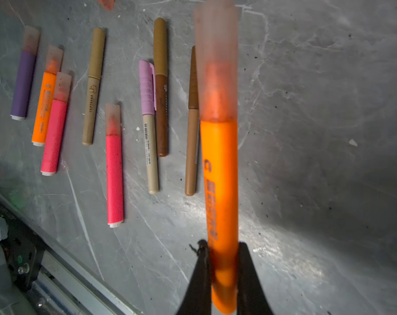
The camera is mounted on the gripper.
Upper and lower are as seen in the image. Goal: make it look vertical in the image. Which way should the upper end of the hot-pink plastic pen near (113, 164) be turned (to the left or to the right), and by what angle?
turn it right by 2°
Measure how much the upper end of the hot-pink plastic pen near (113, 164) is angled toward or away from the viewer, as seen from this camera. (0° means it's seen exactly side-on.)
away by 3°
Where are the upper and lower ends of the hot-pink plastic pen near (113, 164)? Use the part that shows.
(111, 103) and (116, 227)
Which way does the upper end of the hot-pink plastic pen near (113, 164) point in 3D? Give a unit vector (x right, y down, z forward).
[-0.08, -1.00, 0.06]
